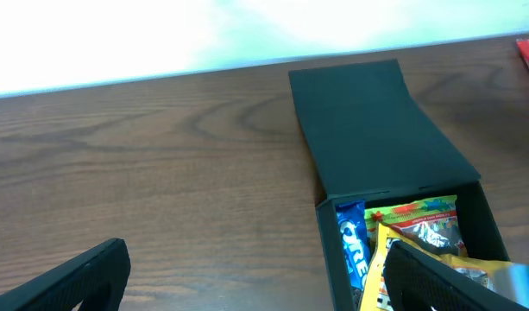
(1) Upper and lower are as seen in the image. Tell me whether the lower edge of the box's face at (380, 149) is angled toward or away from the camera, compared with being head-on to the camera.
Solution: Toward the camera
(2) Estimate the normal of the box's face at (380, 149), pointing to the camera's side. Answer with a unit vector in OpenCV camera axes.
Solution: x=-0.03, y=-0.68, z=-0.73
